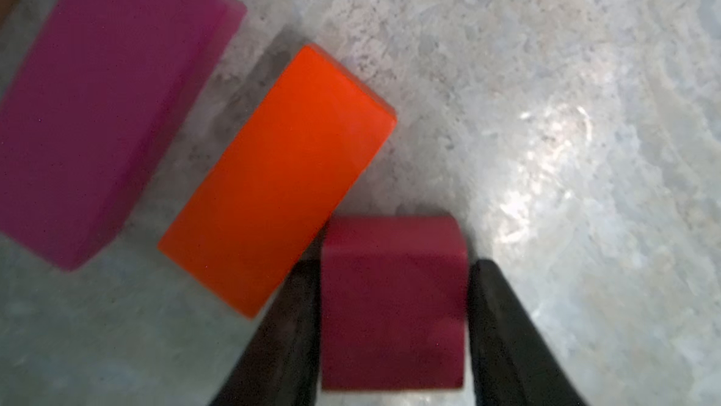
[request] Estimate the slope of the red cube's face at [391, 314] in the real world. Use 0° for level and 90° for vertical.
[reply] 3 deg.
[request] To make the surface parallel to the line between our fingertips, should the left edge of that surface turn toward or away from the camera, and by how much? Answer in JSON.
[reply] {"turn": "away", "degrees": 3}
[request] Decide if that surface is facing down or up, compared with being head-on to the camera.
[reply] Down.
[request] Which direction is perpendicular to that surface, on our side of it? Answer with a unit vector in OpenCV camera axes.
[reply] [-0.02, 0.34, -0.94]
